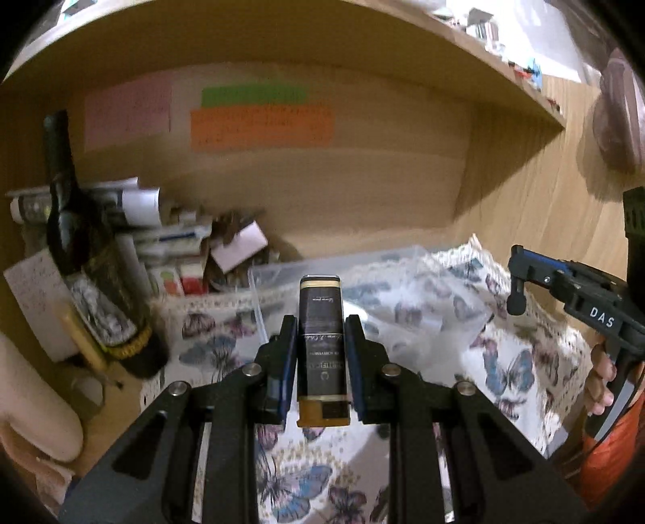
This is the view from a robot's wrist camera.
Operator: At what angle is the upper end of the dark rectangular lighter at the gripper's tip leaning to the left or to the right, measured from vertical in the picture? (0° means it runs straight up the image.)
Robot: Left by 2°.
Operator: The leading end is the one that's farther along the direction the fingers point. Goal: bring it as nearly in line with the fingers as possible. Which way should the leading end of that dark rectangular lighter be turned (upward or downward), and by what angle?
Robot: Turn it down by 37°.
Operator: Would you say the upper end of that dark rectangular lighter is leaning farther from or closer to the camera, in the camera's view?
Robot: Farther.
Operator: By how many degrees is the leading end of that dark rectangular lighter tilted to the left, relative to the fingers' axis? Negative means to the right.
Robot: 2
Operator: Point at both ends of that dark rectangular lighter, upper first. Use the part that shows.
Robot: (318, 274) and (323, 427)
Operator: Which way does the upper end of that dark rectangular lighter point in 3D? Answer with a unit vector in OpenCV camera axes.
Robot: x=-0.03, y=-0.79, z=0.61
